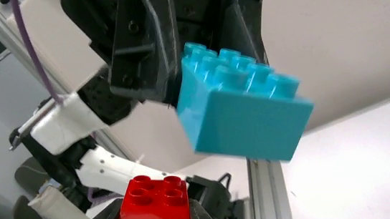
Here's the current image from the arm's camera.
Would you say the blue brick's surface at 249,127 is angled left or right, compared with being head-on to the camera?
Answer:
Right
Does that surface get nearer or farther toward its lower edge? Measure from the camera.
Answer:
Farther
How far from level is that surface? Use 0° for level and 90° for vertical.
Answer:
88 degrees
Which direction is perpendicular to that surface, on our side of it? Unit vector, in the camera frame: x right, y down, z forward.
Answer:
(0.17, 0.34, -0.92)
